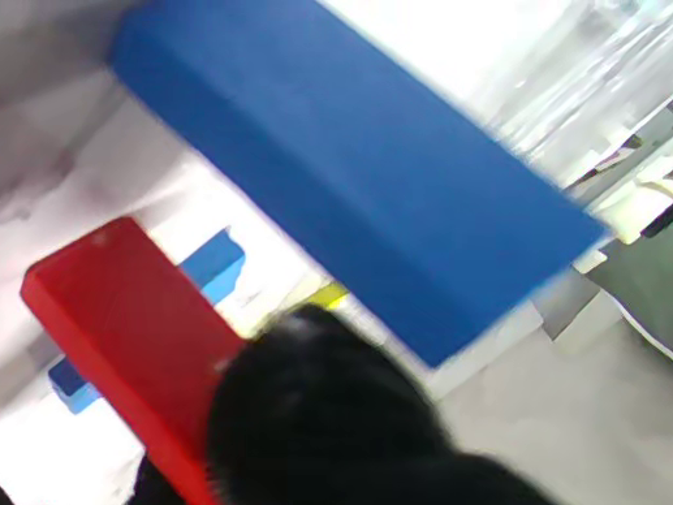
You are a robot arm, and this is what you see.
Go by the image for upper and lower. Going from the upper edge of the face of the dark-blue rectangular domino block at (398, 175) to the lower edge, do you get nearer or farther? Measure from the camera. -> nearer
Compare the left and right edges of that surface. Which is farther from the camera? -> right
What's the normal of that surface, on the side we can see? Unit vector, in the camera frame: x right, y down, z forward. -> (0.45, -0.53, -0.72)
